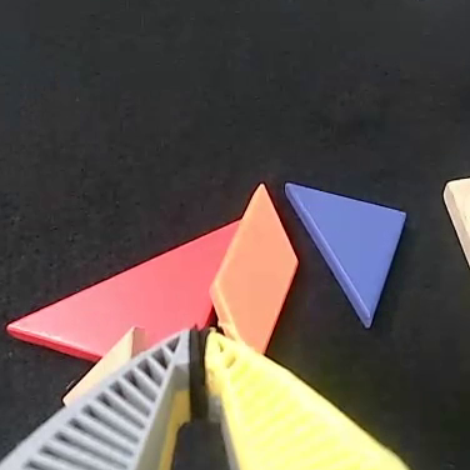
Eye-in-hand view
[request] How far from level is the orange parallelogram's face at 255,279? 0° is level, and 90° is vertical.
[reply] 40°
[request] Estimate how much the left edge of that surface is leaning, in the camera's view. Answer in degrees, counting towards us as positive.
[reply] 39
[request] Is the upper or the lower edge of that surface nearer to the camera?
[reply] lower
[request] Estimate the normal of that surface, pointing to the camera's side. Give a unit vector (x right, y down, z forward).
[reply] (0.57, -0.35, -0.74)
